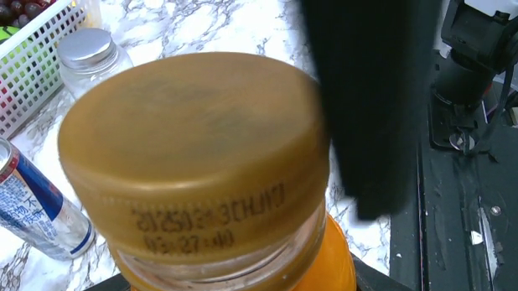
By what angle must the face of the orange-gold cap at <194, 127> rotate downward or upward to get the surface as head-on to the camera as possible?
Turn it 53° downward.

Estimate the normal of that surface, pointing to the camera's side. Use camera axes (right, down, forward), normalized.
(-0.04, -0.75, -0.66)

